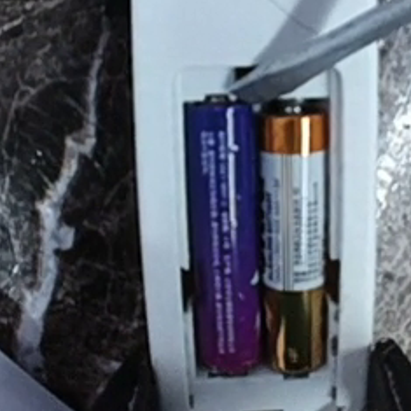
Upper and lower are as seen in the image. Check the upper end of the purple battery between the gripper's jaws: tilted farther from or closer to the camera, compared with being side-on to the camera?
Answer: Closer
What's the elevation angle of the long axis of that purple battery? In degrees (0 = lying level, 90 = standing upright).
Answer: 2 degrees
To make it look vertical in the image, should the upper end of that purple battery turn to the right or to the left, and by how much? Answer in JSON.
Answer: {"turn": "right", "degrees": 3}
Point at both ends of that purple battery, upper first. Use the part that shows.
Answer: [219, 97] and [231, 374]
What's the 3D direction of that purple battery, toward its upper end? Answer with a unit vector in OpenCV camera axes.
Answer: (-0.04, -0.95, -0.30)
